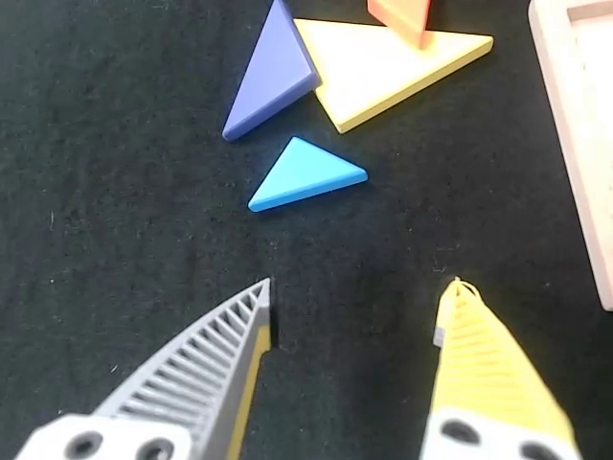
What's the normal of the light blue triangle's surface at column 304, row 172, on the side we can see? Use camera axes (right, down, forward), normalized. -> x=-0.23, y=-0.27, z=-0.94
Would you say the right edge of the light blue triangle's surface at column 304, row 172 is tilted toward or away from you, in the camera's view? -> toward me
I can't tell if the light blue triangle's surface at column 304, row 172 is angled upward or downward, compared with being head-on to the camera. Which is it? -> upward
